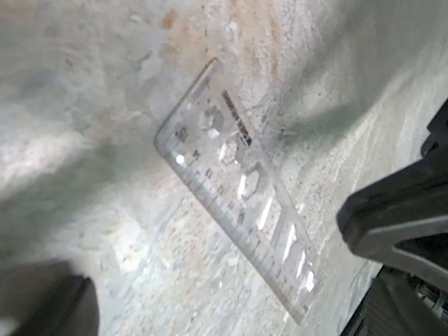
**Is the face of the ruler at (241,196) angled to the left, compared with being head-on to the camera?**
no

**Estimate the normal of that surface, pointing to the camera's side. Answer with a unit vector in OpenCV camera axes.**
(0.75, 0.33, -0.57)

